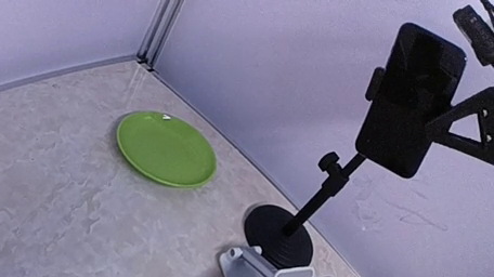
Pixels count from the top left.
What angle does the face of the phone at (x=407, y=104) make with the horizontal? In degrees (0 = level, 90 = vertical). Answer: 89 degrees
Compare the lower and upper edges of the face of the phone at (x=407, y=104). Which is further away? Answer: lower
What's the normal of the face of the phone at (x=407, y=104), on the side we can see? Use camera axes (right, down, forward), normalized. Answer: (-0.38, 0.31, -0.87)
